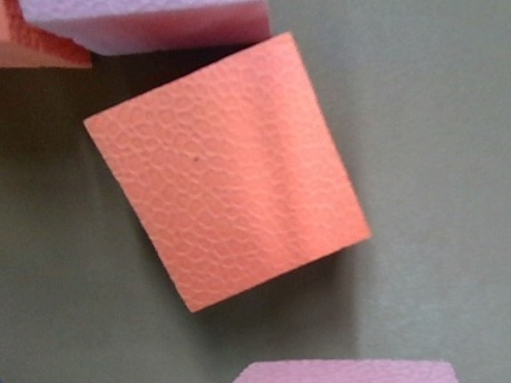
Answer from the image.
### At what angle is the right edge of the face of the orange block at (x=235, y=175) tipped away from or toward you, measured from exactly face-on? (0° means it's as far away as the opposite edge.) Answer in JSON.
{"direction": "toward", "degrees": 6}

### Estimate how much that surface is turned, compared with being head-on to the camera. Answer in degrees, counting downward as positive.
4

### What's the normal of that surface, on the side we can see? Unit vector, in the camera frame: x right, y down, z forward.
(-0.07, 0.10, -0.99)

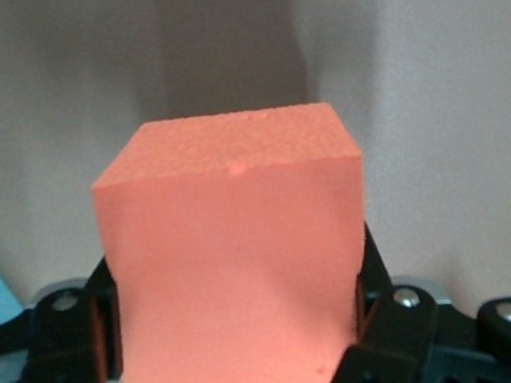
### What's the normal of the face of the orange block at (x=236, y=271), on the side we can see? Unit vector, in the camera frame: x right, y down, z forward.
(0.03, 0.38, -0.92)

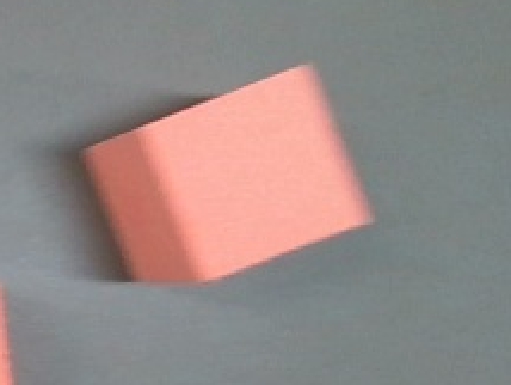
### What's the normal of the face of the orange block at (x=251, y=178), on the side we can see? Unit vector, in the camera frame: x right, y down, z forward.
(0.43, -0.08, -0.90)

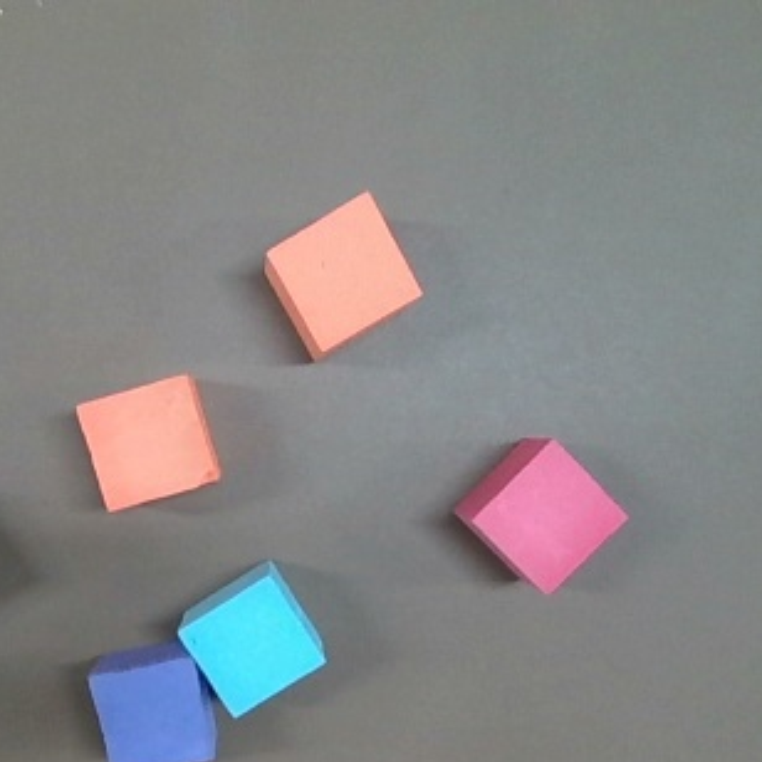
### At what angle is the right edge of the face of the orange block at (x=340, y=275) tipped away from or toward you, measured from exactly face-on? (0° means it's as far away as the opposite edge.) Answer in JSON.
{"direction": "away", "degrees": 3}

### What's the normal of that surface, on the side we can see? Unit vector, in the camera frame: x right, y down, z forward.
(0.09, -0.04, -1.00)

